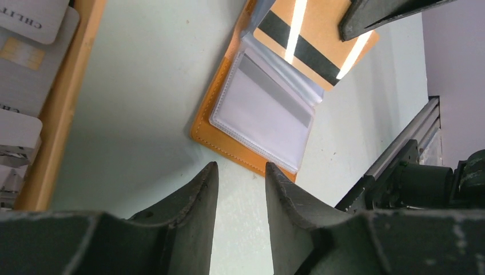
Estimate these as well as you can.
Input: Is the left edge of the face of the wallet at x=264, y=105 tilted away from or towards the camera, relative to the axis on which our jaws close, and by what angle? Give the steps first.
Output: Normal (right, down, forward): [0.64, 0.06, -0.77]
Line between the fingertips: [1.00, -0.01, -0.01]
Result: 40° towards the camera
